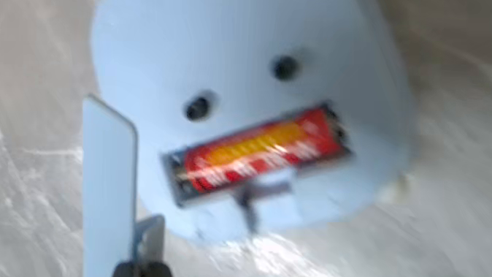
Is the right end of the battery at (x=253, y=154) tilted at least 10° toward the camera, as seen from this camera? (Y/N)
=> Y
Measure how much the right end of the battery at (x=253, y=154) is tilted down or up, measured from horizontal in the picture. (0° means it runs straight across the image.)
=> up by 19°
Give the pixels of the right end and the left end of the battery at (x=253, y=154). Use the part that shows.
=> (x=340, y=124) and (x=170, y=183)
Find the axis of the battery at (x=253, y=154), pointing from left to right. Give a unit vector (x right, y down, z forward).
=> [0.88, -0.32, -0.36]
